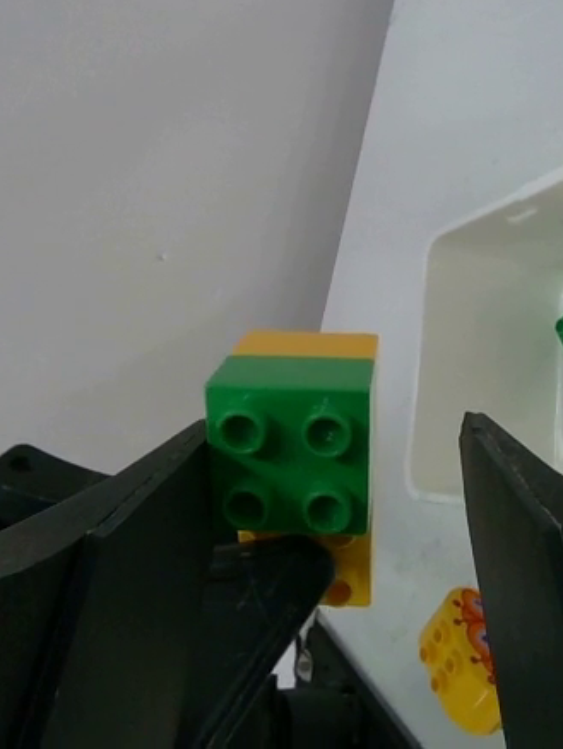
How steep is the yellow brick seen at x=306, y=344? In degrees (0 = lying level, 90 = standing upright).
58 degrees
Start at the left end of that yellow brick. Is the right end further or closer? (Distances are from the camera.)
closer
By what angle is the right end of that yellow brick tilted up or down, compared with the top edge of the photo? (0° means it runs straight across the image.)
down by 2 degrees
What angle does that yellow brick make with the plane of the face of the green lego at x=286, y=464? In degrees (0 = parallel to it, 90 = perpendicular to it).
1 degree
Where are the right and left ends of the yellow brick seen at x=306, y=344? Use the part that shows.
x=377, y=346 and x=233, y=342
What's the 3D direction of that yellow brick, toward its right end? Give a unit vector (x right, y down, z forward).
(0.98, 0.04, -0.20)
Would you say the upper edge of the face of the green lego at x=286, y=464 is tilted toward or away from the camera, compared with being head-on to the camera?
toward
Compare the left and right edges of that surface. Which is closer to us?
right
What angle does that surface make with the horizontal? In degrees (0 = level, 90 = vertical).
65 degrees
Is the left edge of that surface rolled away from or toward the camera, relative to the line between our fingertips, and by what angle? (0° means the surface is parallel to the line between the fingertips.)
away by 3 degrees
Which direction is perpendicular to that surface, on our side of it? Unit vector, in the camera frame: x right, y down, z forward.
(-0.17, 0.32, -0.93)
